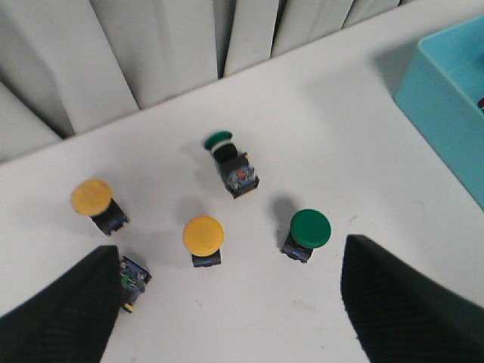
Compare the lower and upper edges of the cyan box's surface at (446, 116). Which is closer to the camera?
The upper edge

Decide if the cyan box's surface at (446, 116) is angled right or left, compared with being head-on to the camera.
Left

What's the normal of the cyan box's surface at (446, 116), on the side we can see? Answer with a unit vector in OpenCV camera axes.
(-0.89, 0.44, -0.10)

